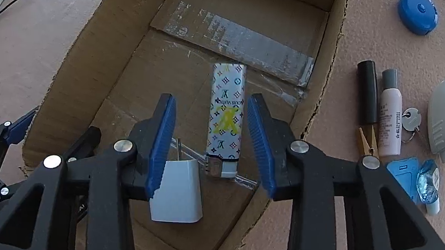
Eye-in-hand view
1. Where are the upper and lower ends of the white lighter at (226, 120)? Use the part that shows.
(231, 63) and (220, 177)
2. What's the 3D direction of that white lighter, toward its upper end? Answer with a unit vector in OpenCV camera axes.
[0.09, -0.99, 0.10]
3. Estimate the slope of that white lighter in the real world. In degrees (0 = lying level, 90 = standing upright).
0 degrees
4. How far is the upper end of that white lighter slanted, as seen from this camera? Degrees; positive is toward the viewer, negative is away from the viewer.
-7
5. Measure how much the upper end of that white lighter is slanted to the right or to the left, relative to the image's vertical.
right by 6 degrees
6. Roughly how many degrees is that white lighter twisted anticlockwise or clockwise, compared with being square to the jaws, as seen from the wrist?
clockwise by 8 degrees
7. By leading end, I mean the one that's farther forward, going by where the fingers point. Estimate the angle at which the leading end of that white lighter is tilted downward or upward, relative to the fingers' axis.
up by 49 degrees
